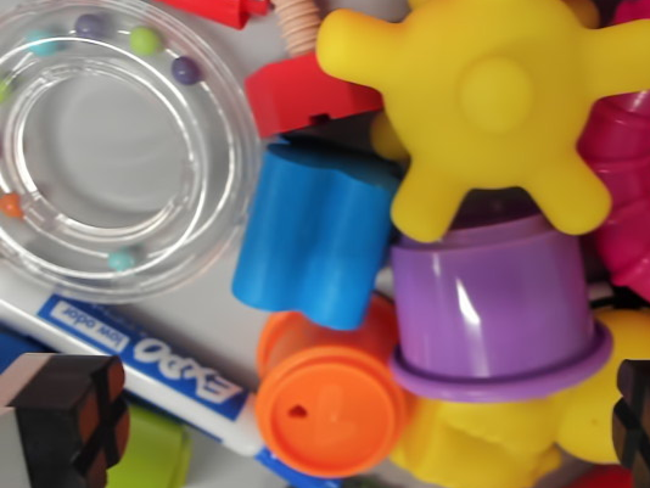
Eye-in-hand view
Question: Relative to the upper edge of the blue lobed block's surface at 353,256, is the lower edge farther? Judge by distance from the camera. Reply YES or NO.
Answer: YES

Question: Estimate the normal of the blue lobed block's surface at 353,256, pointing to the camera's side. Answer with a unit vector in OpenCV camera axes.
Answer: x=-0.11, y=0.30, z=-0.95

